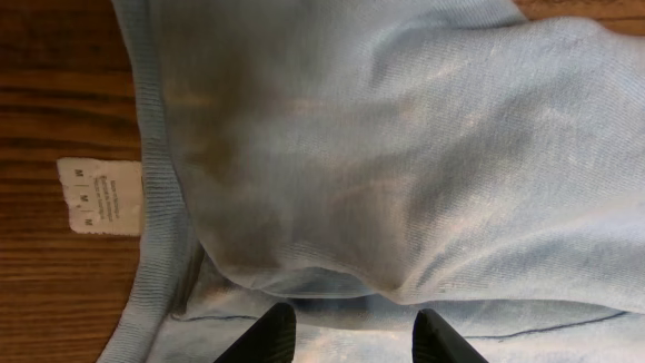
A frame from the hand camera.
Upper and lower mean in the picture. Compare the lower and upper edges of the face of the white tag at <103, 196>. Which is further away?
the lower edge
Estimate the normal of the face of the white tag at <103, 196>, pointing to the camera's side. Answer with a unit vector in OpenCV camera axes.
[0.06, 0.39, -0.92]
